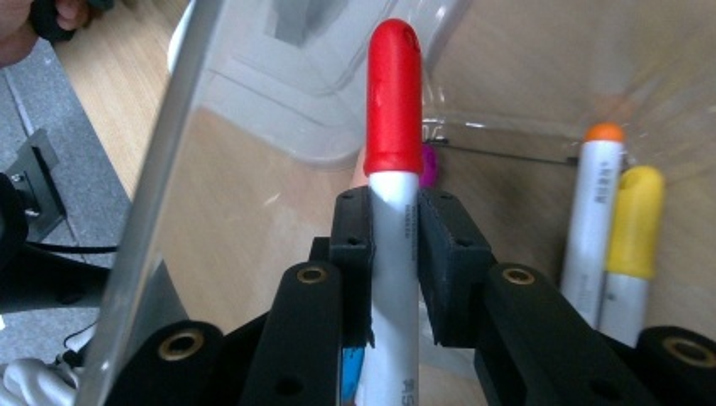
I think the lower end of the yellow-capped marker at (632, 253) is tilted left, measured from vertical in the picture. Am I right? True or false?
True.
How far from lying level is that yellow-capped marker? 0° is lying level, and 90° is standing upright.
1 degree.
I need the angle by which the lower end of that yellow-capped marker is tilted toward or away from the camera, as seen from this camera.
4 degrees toward.
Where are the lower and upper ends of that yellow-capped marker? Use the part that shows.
(619, 342) and (645, 166)
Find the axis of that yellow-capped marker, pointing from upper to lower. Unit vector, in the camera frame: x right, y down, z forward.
x=-0.20, y=0.98, z=-0.07
